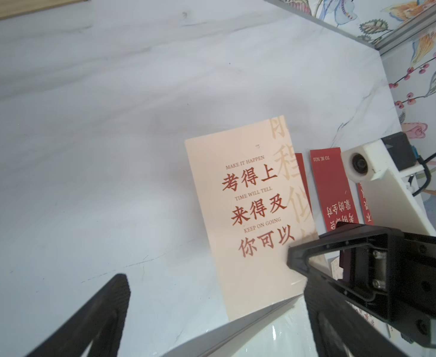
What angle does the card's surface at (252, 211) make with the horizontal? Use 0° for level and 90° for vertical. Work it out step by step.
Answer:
Normal (right, down, forward): (0.14, -0.07, -0.99)
Up: (0.46, -0.19, -0.87)
Result: 21 degrees
